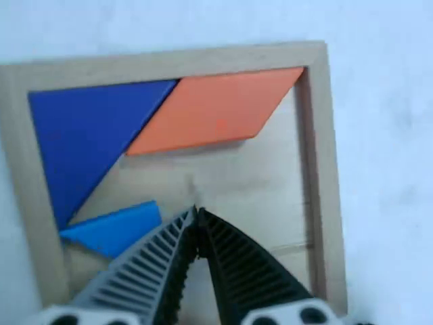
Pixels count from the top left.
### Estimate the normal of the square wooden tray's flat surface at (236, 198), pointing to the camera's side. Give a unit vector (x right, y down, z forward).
x=0.21, y=0.05, z=-0.98

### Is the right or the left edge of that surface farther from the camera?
Right

